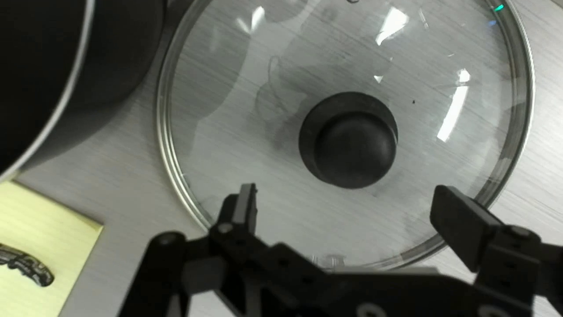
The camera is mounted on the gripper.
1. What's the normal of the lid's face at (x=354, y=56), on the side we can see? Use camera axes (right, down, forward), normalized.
x=-0.03, y=0.32, z=-0.95
